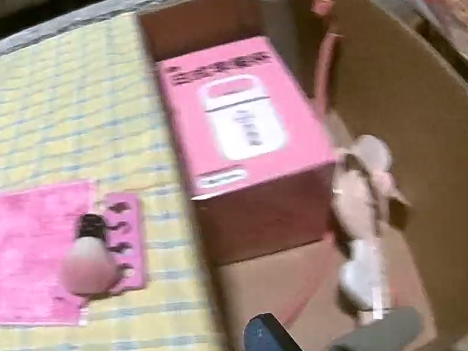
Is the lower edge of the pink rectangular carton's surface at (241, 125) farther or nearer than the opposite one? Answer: nearer
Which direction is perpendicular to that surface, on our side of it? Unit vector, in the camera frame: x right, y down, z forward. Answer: [-0.07, -0.58, -0.81]
